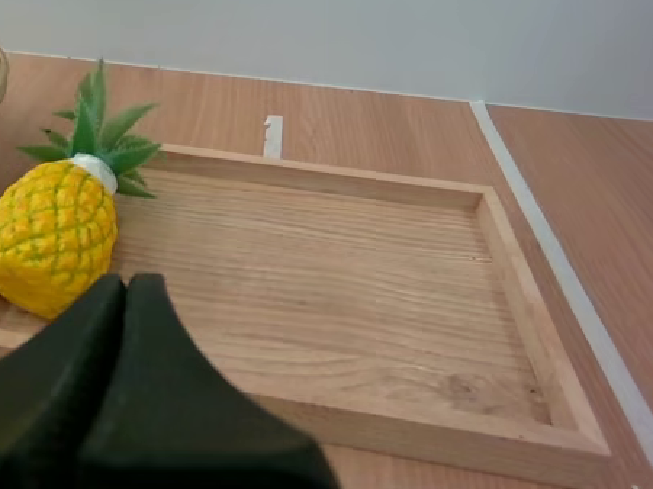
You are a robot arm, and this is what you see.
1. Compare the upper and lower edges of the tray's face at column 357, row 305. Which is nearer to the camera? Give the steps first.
Normal (right, down, forward): (0.19, -0.71, -0.68)
Result: The lower edge
